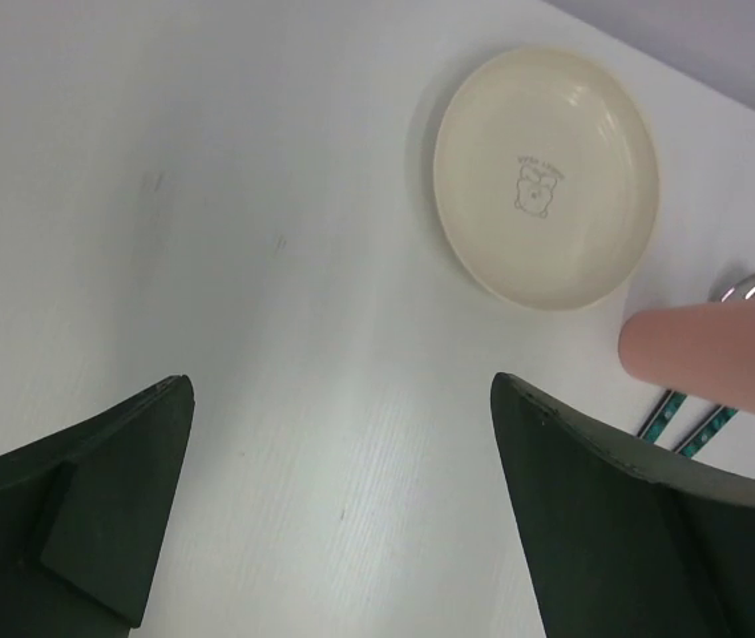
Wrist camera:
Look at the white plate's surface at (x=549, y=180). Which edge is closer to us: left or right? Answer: Left.
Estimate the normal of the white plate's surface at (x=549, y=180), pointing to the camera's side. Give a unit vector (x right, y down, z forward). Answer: (0.33, 0.01, -0.95)
